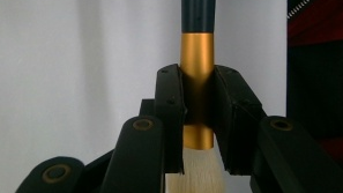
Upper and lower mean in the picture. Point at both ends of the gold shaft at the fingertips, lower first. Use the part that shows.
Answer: (x=199, y=149) and (x=197, y=33)
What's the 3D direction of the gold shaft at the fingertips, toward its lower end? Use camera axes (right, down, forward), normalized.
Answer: (0.04, 0.97, 0.26)
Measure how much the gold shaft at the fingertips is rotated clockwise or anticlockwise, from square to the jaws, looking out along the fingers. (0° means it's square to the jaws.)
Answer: 2° anticlockwise
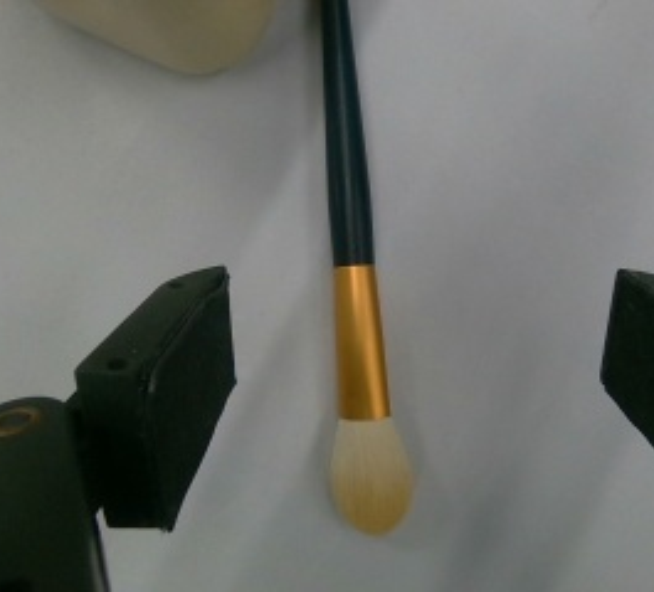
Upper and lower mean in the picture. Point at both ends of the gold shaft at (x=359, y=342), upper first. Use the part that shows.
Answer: (x=352, y=266) and (x=367, y=419)
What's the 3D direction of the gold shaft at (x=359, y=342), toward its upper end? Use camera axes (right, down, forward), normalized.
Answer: (-0.10, -0.99, 0.00)
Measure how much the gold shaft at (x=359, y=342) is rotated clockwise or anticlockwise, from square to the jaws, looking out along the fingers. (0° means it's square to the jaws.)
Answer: 6° anticlockwise
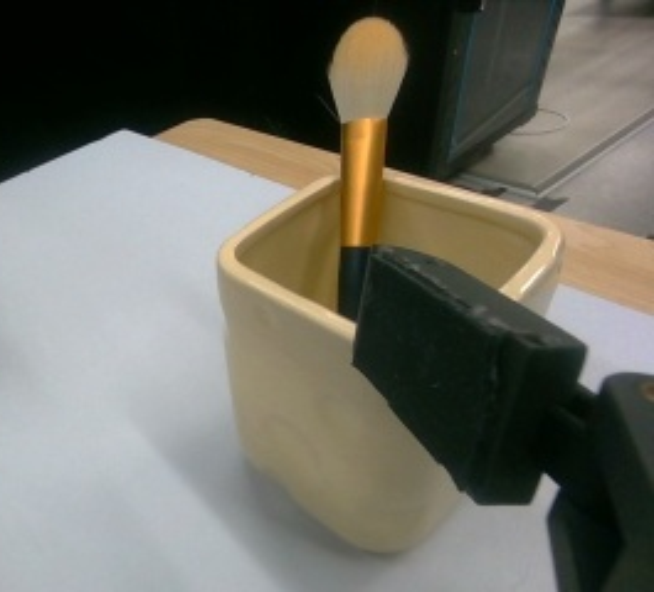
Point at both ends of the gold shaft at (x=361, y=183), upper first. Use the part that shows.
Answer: (x=362, y=119) and (x=360, y=245)
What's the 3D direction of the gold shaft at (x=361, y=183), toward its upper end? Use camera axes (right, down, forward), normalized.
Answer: (0.01, -1.00, -0.08)
